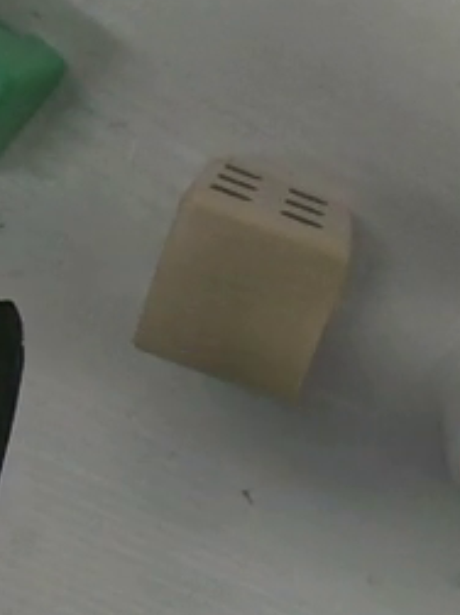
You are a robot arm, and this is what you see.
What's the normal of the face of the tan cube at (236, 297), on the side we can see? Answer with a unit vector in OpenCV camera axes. (-0.14, 0.31, -0.94)
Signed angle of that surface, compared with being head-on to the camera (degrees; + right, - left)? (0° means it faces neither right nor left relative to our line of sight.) -8
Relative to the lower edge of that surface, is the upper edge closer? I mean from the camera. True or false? true
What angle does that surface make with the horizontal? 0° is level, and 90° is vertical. 1°
